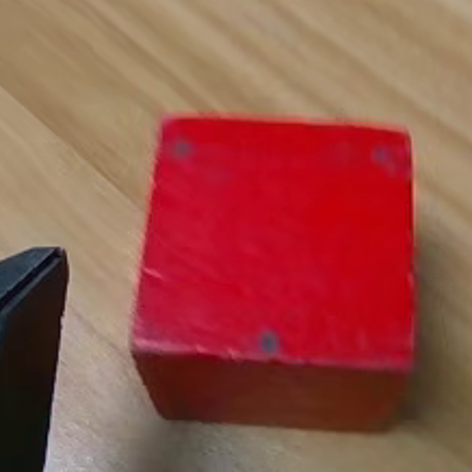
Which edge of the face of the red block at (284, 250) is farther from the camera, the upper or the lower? upper
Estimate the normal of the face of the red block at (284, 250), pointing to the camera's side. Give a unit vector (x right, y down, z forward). (-0.02, -0.43, -0.90)
